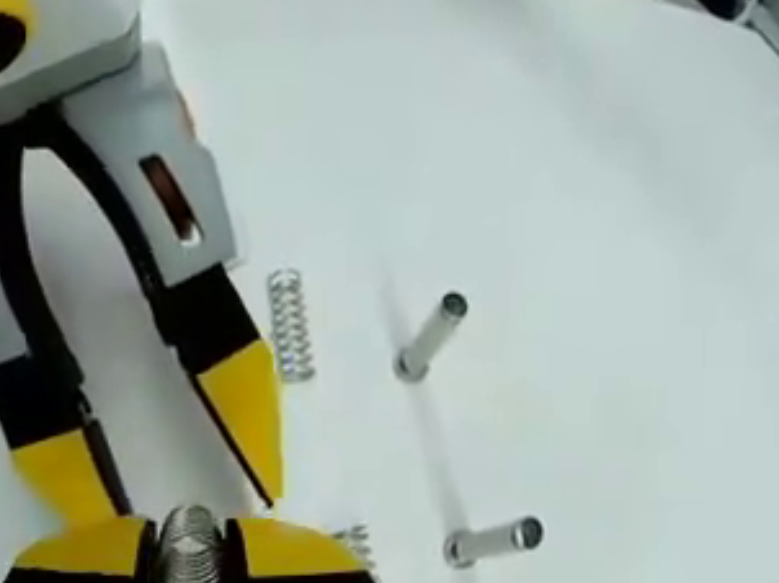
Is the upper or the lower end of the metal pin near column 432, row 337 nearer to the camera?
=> The upper end.
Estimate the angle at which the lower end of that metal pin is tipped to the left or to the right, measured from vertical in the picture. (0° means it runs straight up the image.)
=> To the left by 37 degrees.
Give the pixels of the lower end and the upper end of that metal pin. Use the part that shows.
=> column 400, row 377 and column 462, row 295
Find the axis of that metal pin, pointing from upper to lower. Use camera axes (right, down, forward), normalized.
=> x=-0.27, y=0.52, z=0.81
